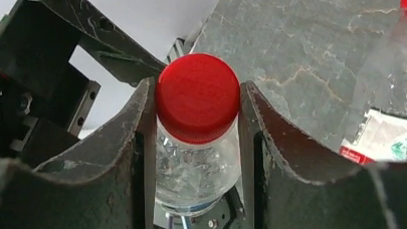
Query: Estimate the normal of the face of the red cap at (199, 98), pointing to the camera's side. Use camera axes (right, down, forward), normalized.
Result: x=0.01, y=-0.20, z=-0.98
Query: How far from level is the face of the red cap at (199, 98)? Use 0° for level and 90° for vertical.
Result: 60 deg
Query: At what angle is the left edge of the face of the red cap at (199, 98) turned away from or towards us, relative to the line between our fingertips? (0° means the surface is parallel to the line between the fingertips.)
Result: towards by 1 deg
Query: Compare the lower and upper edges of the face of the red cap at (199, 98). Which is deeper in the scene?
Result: upper
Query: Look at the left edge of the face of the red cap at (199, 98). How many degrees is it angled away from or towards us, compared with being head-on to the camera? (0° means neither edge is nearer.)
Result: 0 deg
